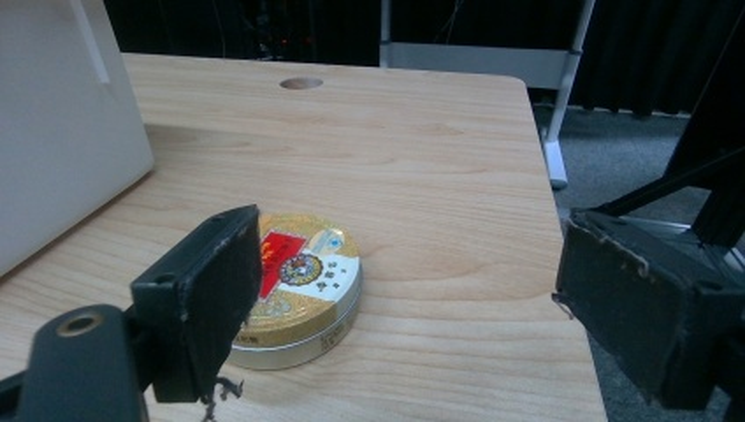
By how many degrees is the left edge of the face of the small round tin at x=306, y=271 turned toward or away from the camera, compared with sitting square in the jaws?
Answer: 1 degree away
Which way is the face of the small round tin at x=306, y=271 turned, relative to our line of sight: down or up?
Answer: up
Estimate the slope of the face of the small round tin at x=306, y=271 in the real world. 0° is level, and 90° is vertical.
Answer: 1 degree
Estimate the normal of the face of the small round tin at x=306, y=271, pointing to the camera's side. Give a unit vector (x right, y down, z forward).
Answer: x=-0.01, y=-0.82, z=-0.58
